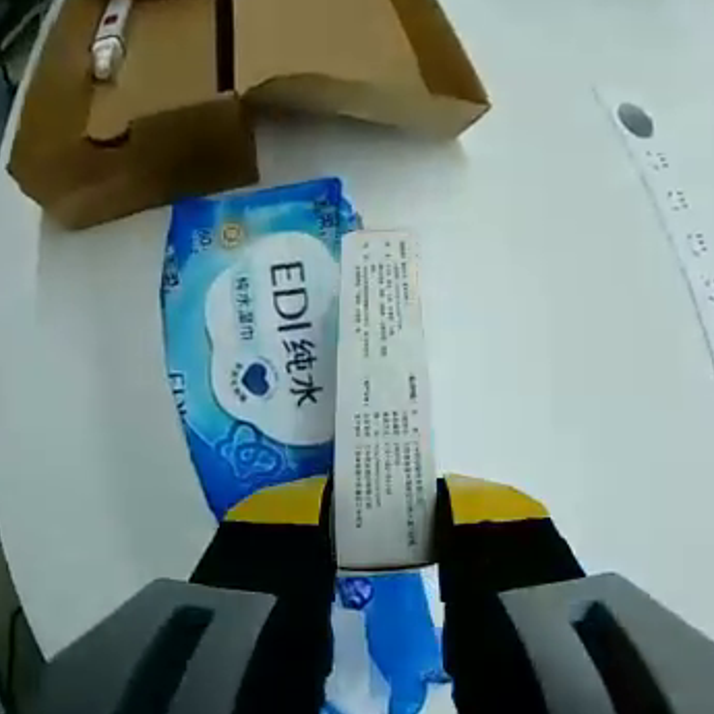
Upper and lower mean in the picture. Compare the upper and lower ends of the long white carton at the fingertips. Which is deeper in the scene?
The upper end

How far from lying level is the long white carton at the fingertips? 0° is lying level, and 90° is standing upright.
12°

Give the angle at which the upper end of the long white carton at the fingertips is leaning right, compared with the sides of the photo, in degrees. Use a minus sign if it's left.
-2

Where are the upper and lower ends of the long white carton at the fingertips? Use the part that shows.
377,232 and 388,570

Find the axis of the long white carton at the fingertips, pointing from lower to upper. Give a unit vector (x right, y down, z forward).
[0.00, -0.93, 0.36]

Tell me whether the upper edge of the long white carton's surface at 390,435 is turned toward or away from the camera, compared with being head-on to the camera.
Away from the camera

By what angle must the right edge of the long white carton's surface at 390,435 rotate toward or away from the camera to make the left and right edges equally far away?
Turn it away from the camera by 2°

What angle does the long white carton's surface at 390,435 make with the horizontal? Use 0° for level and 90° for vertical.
14°

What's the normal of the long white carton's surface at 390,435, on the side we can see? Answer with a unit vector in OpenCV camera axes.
[-0.11, -0.36, -0.93]

